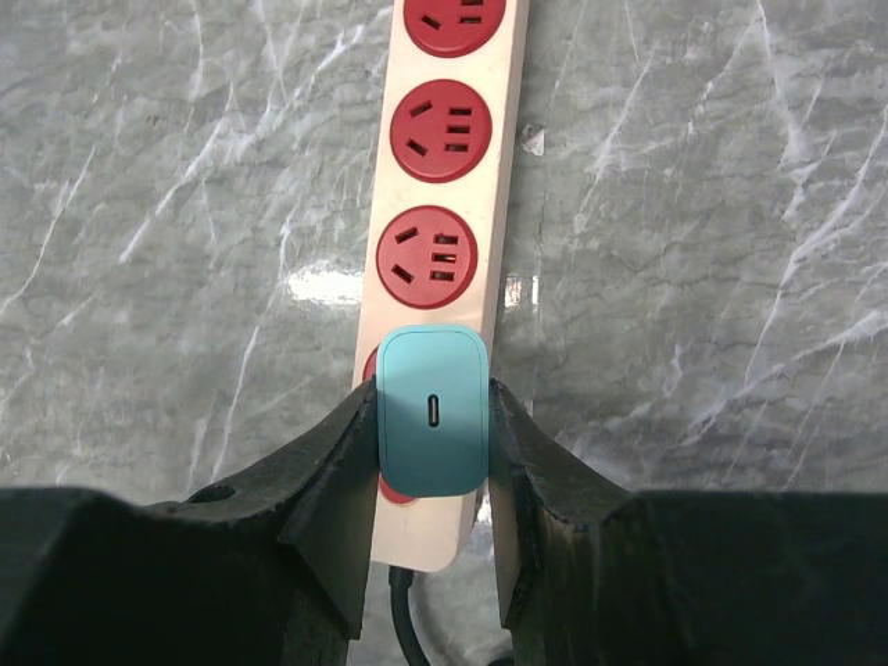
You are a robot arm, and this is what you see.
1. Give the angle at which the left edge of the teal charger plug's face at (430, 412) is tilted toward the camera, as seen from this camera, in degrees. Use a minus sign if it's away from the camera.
0
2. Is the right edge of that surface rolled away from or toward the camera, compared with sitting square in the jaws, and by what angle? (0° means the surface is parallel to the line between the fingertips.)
away by 3°
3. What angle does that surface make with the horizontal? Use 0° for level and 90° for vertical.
15°
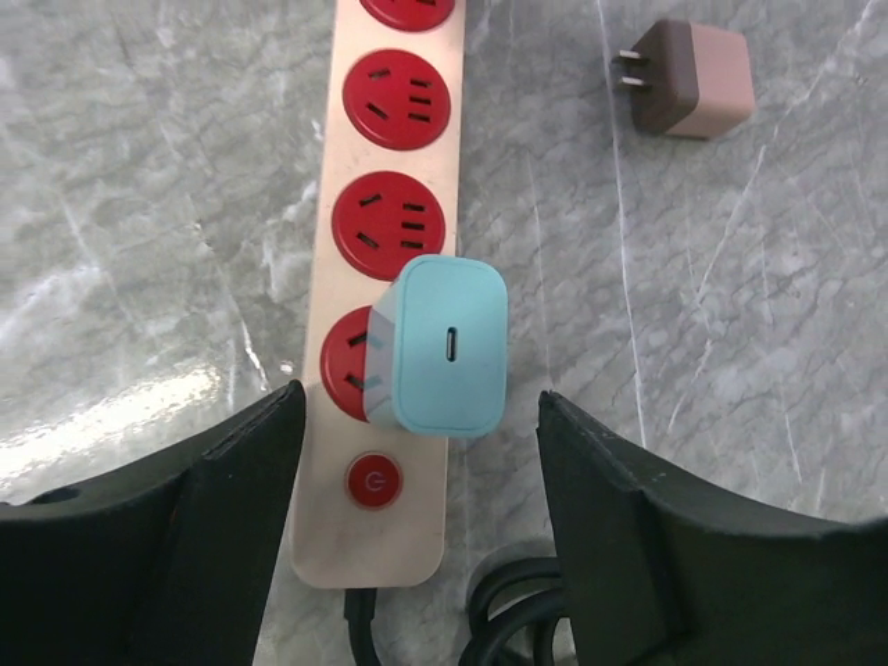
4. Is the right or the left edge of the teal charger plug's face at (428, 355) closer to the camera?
left
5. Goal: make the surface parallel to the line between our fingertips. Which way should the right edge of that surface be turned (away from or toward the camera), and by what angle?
turn it toward the camera by 13°
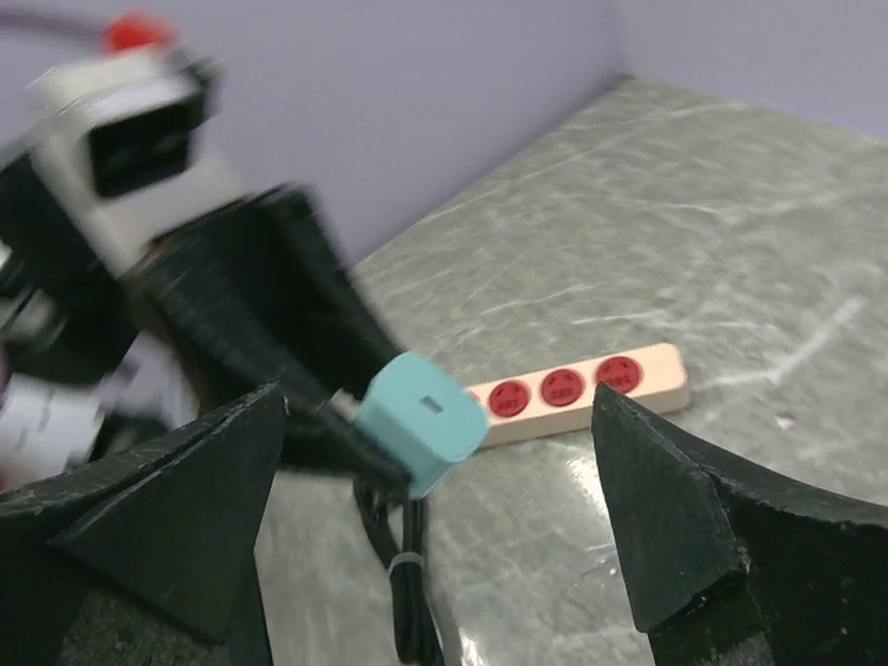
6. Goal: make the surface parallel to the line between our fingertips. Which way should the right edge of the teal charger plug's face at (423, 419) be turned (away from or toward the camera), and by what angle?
turn it toward the camera by 21°
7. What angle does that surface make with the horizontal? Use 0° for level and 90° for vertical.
46°
